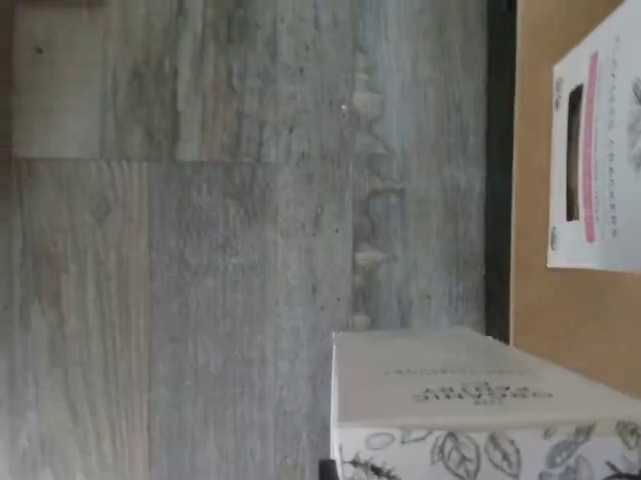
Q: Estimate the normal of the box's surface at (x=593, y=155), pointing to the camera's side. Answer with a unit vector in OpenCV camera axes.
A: (-1.00, -0.01, 0.03)
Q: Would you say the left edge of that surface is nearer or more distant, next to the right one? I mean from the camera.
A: More distant
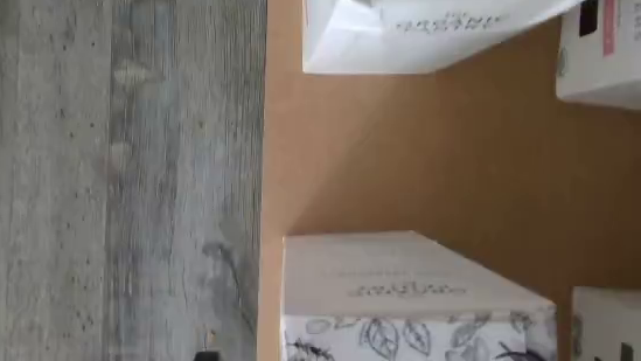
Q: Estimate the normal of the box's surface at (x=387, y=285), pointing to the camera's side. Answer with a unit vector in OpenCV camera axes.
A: (-0.05, -1.00, -0.03)
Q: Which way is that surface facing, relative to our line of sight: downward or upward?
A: Upward
